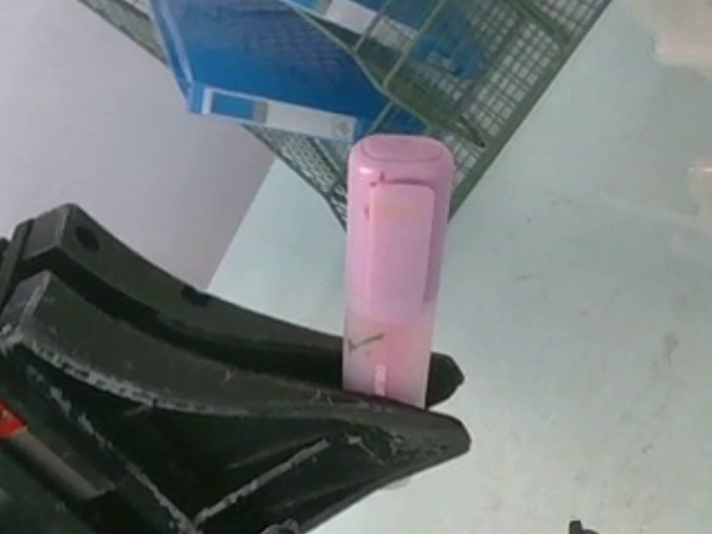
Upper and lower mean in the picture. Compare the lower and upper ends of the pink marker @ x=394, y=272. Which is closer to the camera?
Upper
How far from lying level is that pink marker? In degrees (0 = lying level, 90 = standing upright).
37 degrees
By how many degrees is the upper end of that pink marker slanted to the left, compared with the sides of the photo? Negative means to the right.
-4
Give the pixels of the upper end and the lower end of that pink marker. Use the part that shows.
x=403, y=136 and x=385, y=403
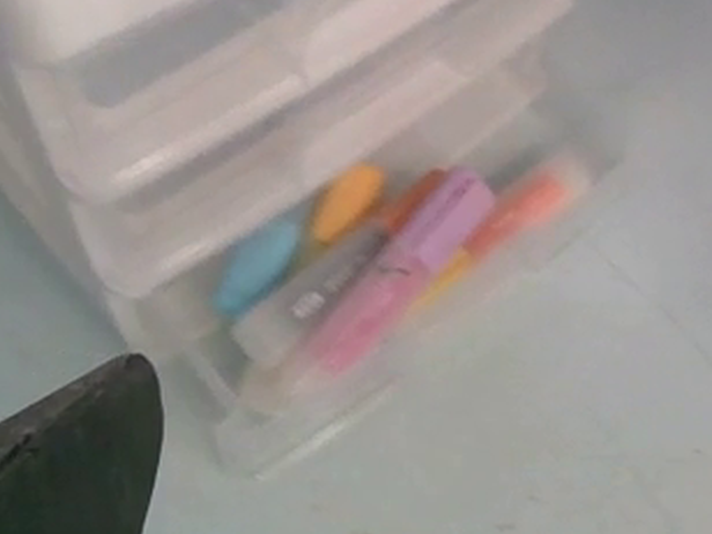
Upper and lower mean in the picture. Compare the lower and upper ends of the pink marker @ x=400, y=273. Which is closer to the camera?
Lower
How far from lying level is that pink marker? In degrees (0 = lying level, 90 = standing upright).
10 degrees
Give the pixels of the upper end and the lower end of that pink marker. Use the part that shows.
x=481, y=179 and x=319, y=368
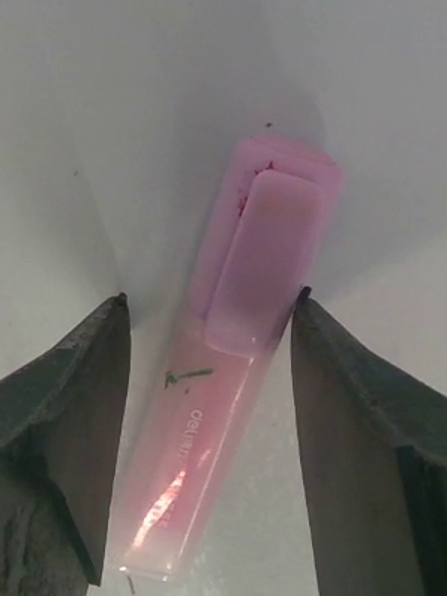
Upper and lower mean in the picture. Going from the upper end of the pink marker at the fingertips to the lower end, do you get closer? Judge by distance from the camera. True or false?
False
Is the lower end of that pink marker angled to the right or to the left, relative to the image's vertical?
Left
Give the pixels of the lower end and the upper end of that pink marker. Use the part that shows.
x=140, y=577 and x=295, y=141
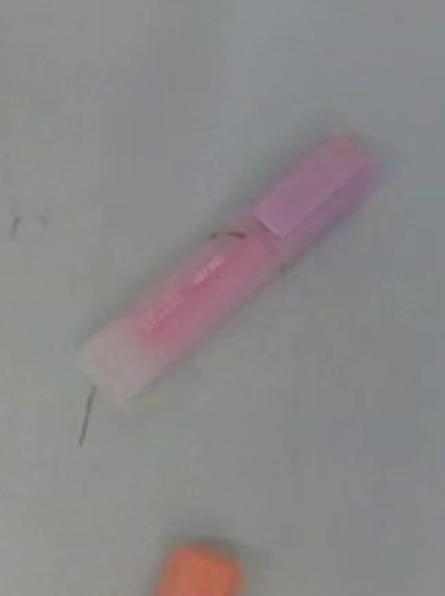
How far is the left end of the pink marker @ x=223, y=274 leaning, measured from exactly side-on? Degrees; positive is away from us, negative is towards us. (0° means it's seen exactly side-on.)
-25
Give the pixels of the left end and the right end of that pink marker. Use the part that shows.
x=93, y=385 and x=366, y=152
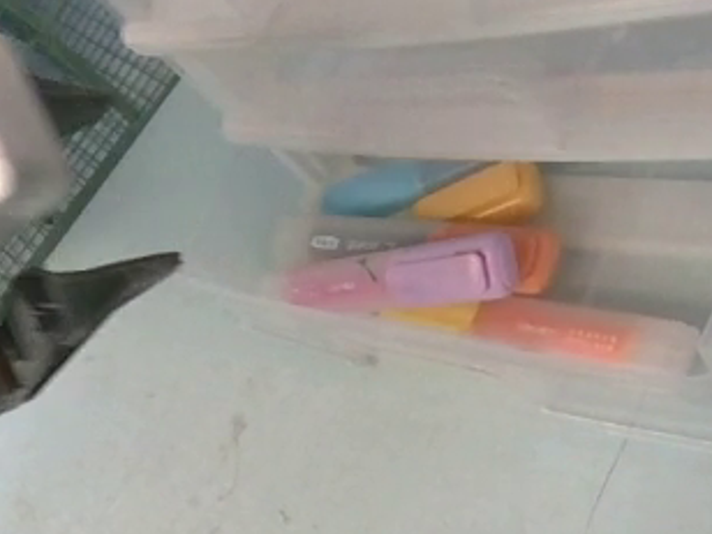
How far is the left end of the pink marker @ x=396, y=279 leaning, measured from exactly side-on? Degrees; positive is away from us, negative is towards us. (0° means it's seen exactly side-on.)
40
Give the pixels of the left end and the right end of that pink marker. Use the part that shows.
x=284, y=292 and x=516, y=266
